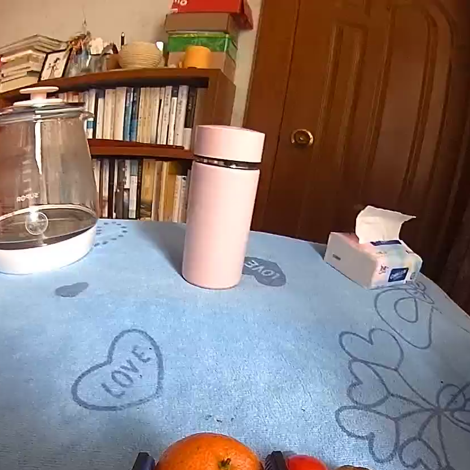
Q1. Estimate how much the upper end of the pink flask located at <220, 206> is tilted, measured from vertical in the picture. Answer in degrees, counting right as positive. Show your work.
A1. Ends: upper <227, 126>; lower <212, 288>
Result: 5

